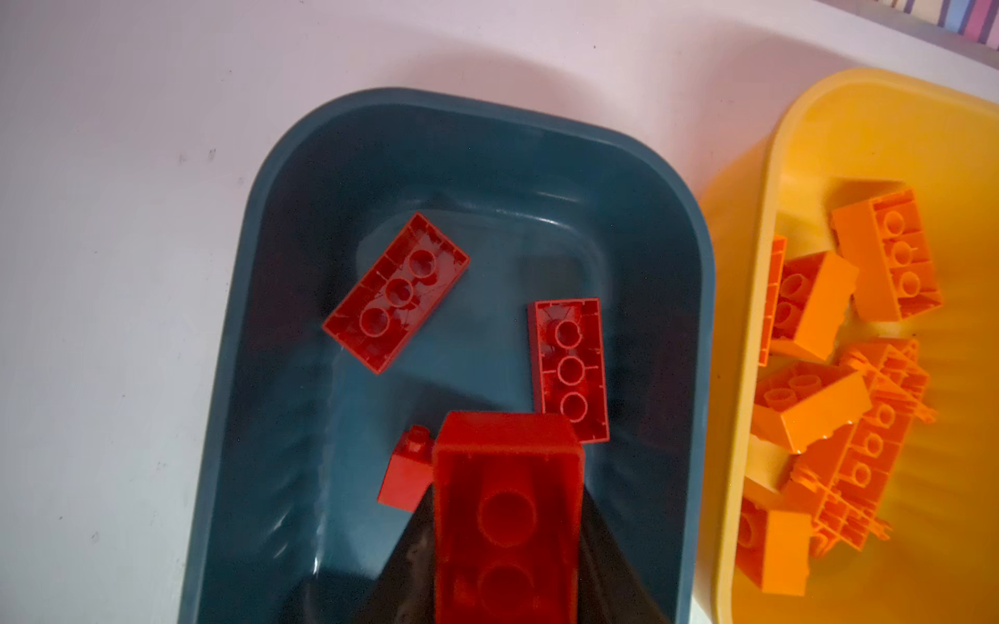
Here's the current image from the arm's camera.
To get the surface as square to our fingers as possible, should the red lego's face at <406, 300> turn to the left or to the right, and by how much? Turn it to the left by 8 degrees
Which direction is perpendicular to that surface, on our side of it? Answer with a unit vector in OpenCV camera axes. [0.12, -0.02, -0.99]
